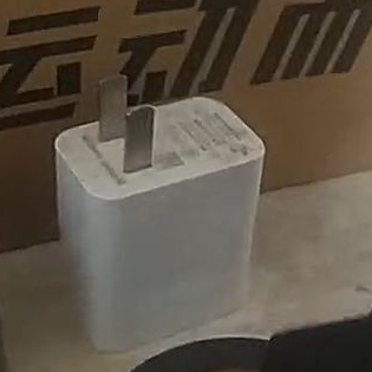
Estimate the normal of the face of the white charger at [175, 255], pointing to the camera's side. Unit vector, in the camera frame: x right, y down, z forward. x=0.46, y=0.55, z=-0.70
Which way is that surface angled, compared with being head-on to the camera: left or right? Right.
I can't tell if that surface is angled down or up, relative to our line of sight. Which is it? Down.
